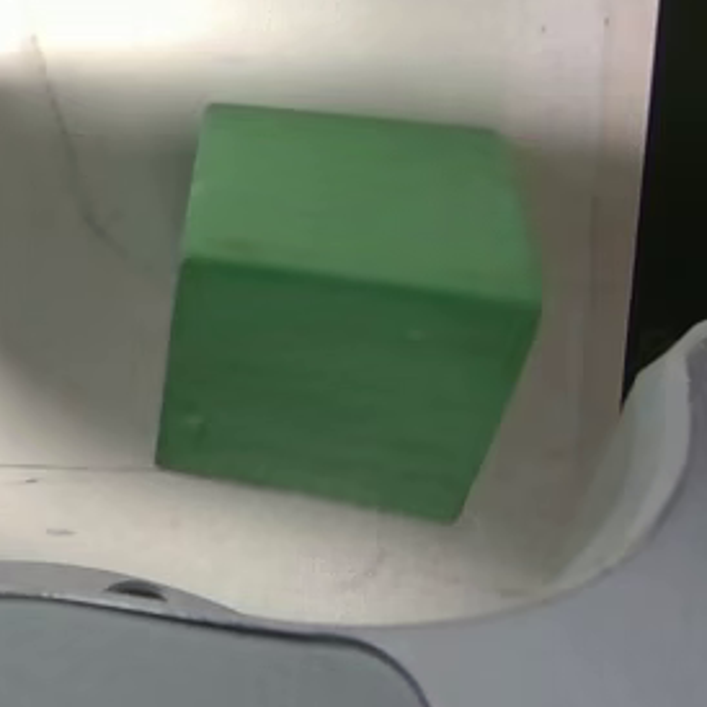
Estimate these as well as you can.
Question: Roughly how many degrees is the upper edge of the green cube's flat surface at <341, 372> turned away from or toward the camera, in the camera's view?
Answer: Toward by 40 degrees

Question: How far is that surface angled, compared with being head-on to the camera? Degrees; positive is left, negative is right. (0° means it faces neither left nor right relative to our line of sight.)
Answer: 0

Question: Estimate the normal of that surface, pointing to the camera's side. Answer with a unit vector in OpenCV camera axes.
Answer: (0.01, 0.63, -0.78)

